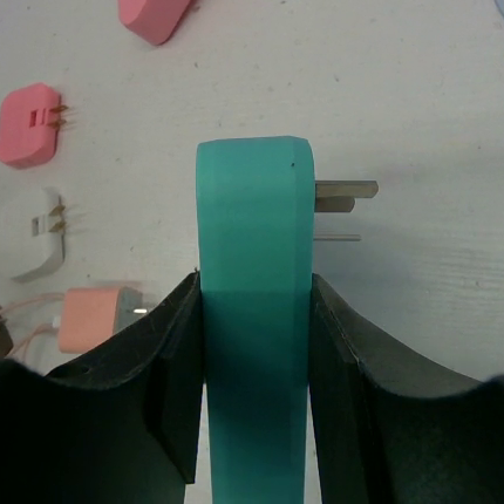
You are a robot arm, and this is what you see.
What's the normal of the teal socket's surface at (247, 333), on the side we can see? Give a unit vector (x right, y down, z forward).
(-0.06, 0.38, -0.92)
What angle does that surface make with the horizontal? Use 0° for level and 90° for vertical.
39°
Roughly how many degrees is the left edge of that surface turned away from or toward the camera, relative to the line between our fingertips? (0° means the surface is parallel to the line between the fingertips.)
away by 2°
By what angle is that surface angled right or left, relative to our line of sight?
left by 4°
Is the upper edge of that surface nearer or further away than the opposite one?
nearer
